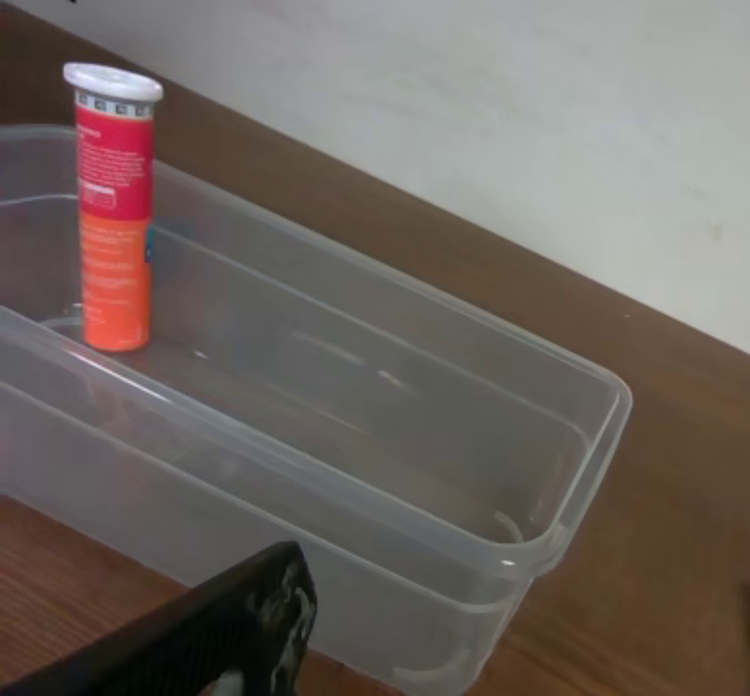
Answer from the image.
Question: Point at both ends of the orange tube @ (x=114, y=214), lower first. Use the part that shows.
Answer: (x=116, y=350) and (x=112, y=68)

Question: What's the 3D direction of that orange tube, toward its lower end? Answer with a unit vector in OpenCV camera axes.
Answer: x=-0.17, y=0.81, z=0.56

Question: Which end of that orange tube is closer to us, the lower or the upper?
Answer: Upper.

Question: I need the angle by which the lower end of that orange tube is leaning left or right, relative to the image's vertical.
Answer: 1° right.

